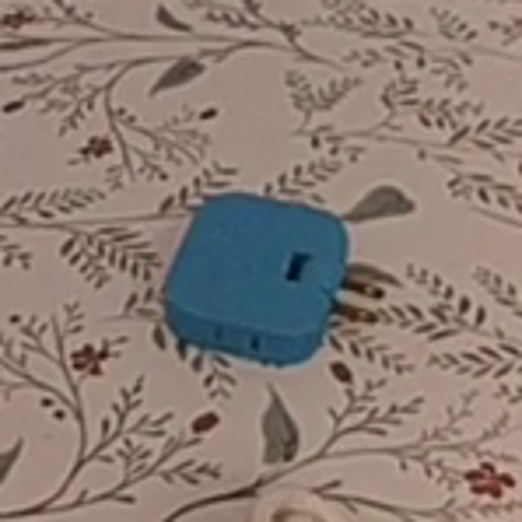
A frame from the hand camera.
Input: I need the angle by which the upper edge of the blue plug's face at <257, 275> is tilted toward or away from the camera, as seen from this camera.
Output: 43 deg away.
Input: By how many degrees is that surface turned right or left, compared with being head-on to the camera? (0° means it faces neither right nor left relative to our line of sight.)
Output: 5 deg right.
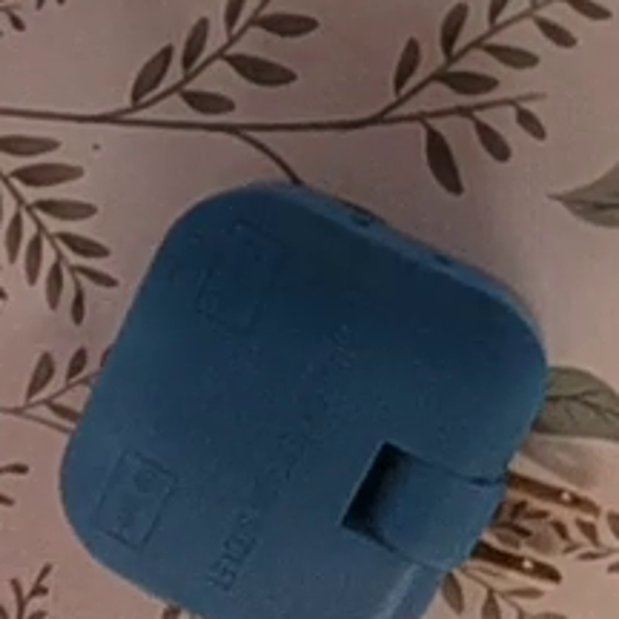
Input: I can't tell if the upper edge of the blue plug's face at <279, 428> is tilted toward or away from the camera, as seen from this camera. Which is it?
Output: Toward.
